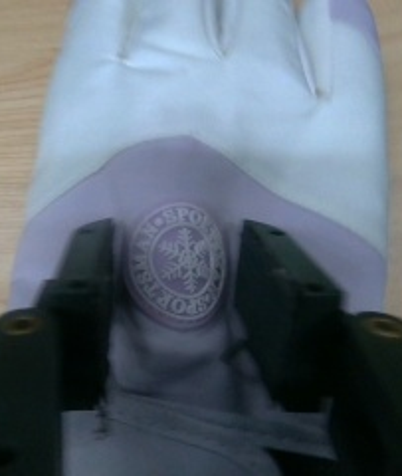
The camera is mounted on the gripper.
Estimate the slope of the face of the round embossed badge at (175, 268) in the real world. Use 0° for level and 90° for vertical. 13 deg.
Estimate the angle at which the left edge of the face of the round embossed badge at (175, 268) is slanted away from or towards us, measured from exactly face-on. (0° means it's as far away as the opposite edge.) 4 deg towards.
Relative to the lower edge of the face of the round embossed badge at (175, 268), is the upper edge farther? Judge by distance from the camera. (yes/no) Yes.
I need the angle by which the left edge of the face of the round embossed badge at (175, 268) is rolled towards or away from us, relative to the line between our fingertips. 2 deg away.
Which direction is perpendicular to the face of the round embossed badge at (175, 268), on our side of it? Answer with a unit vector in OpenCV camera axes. [0.12, -0.22, -0.97]
